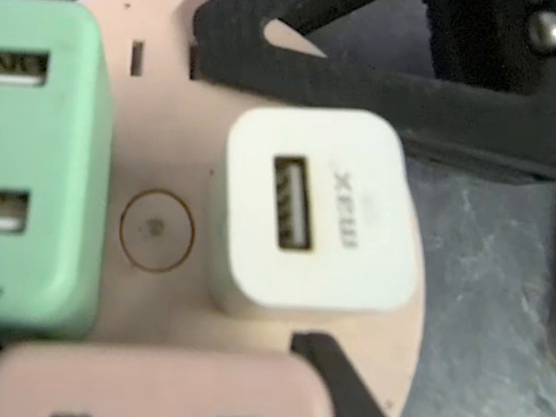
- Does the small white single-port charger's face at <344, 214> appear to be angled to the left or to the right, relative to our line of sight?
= right
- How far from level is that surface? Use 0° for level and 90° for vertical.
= 7°
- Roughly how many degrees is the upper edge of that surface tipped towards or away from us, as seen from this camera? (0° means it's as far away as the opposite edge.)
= 17° away
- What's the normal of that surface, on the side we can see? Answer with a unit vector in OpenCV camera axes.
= (0.24, -0.28, -0.93)
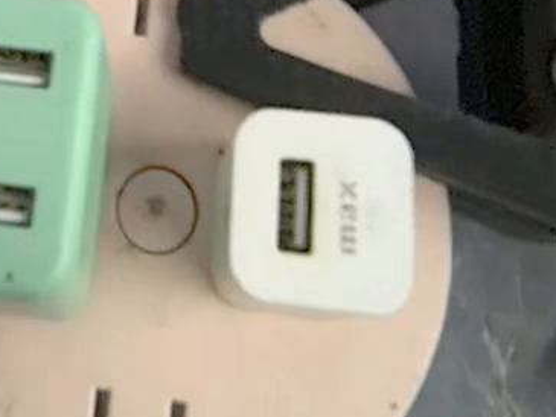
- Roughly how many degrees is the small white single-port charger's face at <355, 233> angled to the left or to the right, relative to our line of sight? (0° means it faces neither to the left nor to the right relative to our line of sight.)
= 14° right
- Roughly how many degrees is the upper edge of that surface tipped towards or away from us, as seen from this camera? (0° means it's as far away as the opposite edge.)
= 6° away
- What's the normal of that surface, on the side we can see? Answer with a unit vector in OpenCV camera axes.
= (0.17, -0.12, -0.98)
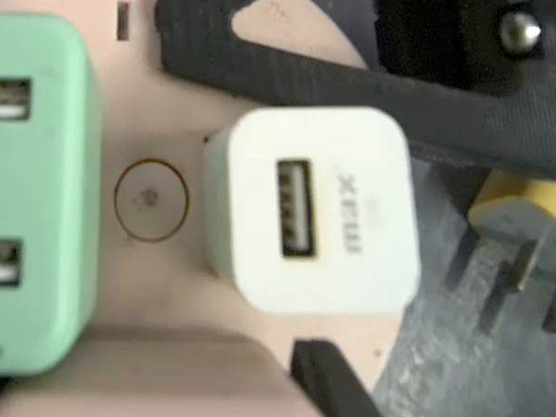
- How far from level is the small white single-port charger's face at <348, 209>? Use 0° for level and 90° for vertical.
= 20°
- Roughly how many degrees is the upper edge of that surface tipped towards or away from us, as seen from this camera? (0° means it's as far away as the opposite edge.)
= 2° towards
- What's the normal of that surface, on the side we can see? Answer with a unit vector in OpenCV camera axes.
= (0.22, 0.04, -0.97)
